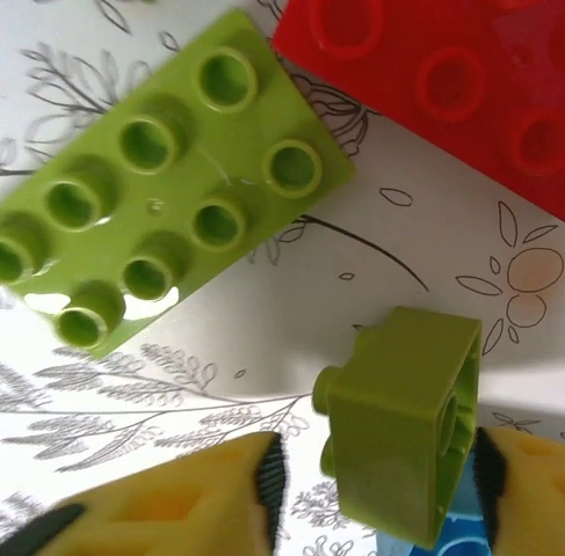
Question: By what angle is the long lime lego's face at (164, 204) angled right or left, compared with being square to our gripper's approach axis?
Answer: Right by 4°.

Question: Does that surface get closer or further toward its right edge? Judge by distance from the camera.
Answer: Closer.

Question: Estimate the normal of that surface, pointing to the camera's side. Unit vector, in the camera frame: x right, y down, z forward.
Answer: [-0.10, 0.40, -0.91]

